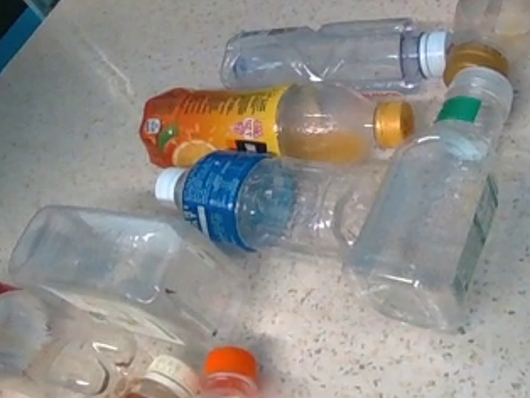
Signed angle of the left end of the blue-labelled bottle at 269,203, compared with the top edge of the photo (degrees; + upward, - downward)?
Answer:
7
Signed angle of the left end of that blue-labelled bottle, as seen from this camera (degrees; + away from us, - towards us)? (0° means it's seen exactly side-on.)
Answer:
31
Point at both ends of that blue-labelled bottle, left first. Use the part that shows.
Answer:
156,189 and 381,217
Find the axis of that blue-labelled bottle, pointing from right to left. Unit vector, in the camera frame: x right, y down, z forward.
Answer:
[-0.85, -0.10, 0.51]
